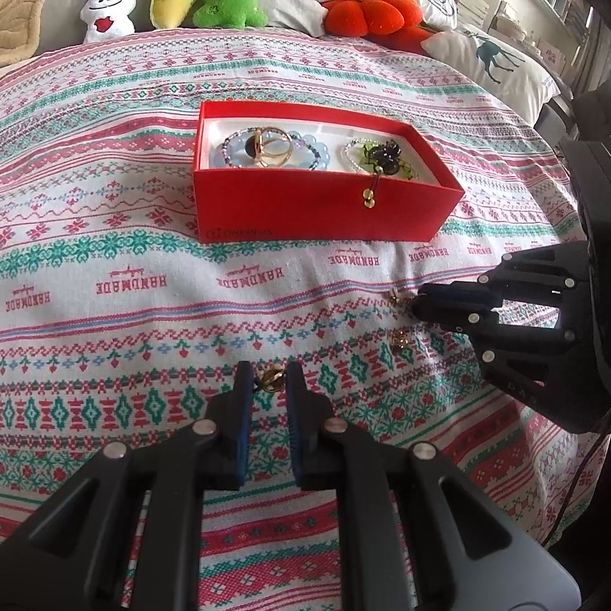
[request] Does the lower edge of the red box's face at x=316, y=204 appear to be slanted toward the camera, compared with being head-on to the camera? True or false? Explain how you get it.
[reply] Normal (right, down, forward): [0.18, 0.87, -0.45]
Result: False
